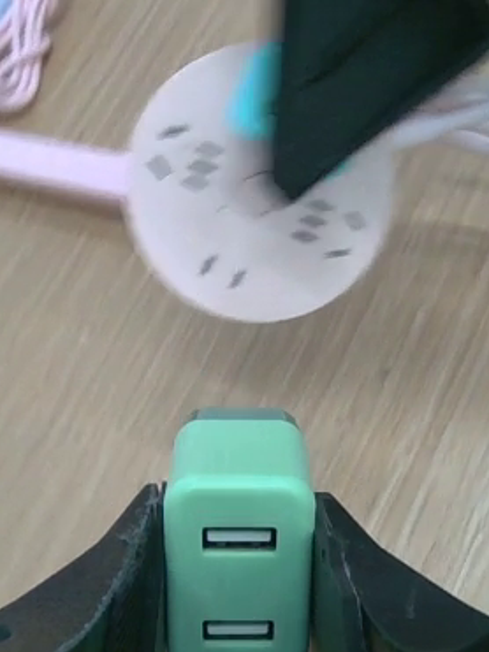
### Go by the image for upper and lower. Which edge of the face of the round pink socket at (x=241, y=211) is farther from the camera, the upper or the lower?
Lower

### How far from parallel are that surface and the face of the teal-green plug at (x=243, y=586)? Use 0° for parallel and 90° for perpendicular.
12°

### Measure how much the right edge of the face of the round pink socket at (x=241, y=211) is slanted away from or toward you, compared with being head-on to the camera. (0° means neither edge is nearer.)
2° toward

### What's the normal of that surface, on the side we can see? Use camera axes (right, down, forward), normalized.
x=-0.04, y=0.30, z=-0.95

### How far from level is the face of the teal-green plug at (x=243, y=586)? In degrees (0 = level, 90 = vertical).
41°

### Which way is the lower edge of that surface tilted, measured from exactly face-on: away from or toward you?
Away

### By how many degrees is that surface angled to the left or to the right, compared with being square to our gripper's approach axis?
2° right

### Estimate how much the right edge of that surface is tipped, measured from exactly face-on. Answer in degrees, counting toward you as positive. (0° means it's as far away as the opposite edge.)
-2

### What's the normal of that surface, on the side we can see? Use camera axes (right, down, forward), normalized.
x=0.03, y=0.11, z=-0.99

